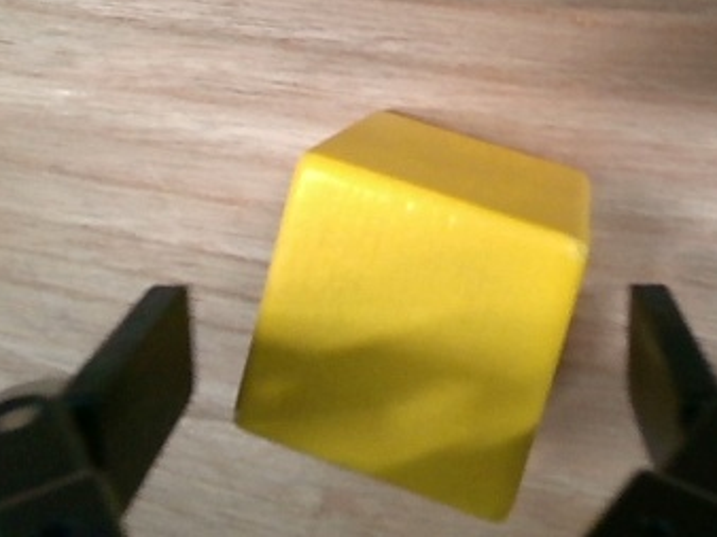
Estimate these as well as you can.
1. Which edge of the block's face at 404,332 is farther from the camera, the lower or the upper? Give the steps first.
Normal (right, down, forward): x=-0.23, y=0.36, z=-0.90
Result: lower
